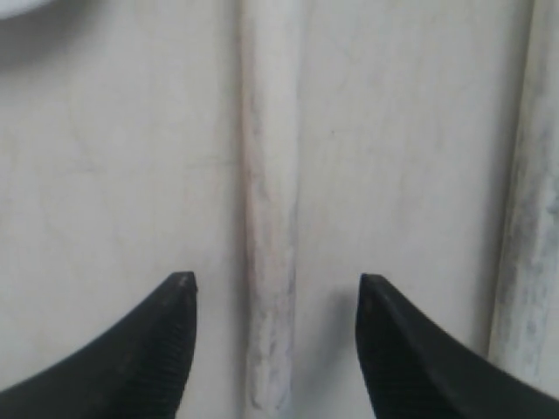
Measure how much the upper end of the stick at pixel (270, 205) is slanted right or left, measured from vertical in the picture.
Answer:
0°
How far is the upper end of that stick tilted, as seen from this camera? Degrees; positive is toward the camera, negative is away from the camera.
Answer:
22
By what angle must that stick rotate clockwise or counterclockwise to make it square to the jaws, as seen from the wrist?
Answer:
0°
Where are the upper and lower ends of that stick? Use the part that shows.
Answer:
(269, 0) and (271, 418)
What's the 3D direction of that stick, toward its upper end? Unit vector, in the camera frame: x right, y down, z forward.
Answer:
[0.00, -0.95, -0.31]
